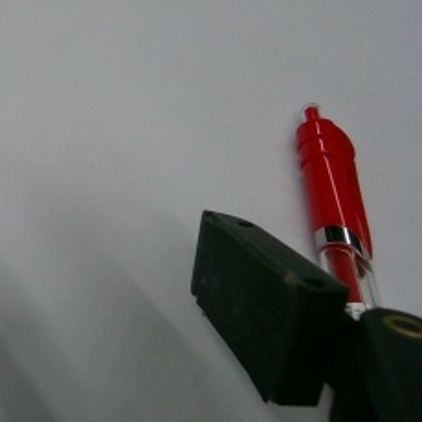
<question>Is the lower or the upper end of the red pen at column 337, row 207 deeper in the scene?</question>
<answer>the upper end</answer>
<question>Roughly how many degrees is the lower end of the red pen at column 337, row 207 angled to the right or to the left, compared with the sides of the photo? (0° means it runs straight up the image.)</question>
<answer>13° to the right</answer>
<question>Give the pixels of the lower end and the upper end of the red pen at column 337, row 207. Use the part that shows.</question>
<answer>column 361, row 318 and column 314, row 104</answer>
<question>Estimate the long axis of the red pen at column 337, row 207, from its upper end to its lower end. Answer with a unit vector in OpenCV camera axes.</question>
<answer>[0.03, 0.87, -0.50]</answer>
